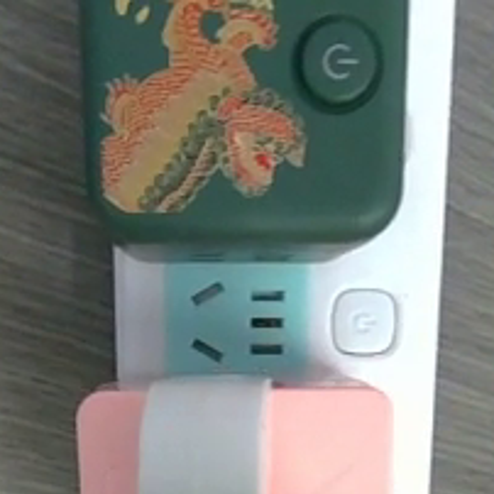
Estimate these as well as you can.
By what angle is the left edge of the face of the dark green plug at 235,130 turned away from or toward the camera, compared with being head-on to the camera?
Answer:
3° toward
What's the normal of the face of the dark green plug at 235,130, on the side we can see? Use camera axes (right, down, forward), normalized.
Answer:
[0.06, -0.05, -1.00]
